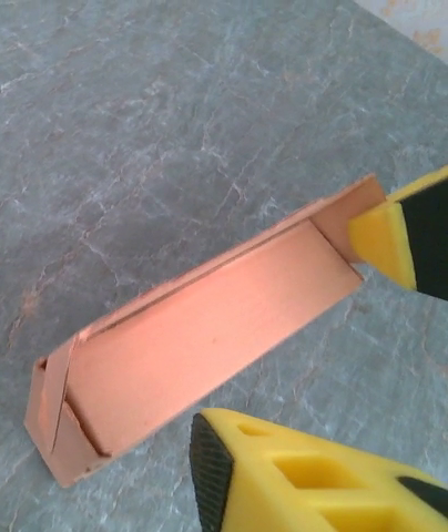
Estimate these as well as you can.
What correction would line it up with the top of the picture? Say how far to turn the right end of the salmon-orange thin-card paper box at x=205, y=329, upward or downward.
turn it 36° downward
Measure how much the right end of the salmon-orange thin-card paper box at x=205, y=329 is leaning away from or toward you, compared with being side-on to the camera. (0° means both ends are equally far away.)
34° away from me
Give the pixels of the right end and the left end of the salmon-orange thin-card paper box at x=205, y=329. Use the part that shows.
x=390, y=194 and x=38, y=449
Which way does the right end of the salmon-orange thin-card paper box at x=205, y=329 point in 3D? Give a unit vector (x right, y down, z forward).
[0.68, -0.48, 0.56]
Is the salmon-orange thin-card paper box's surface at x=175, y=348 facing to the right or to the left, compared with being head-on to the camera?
to the right
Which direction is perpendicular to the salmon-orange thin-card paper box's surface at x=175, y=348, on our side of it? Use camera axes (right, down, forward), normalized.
[0.48, -0.28, -0.83]
